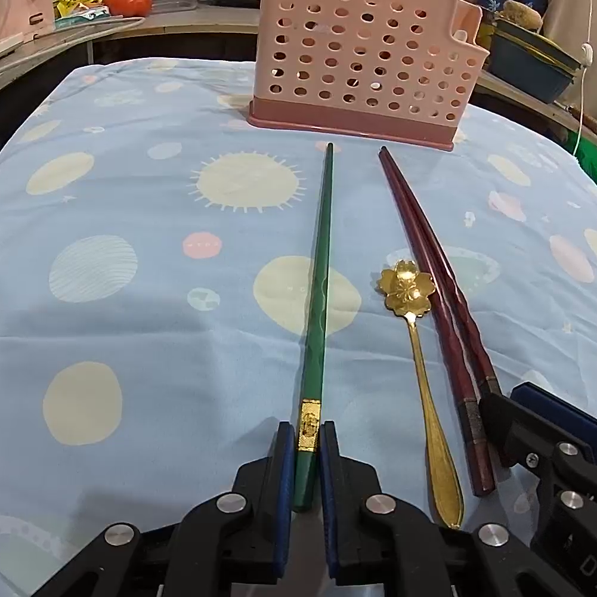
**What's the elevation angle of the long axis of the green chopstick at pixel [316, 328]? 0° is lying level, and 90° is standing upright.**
0 deg

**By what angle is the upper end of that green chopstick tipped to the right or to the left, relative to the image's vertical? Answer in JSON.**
{"direction": "right", "degrees": 4}

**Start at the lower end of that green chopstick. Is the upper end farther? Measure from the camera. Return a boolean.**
True

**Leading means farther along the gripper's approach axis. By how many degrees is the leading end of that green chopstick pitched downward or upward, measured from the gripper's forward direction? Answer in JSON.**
{"direction": "up", "degrees": 41}

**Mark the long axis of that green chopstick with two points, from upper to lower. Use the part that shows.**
[329, 143] and [301, 512]

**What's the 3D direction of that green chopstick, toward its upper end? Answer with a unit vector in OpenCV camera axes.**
(0.09, -0.76, 0.64)

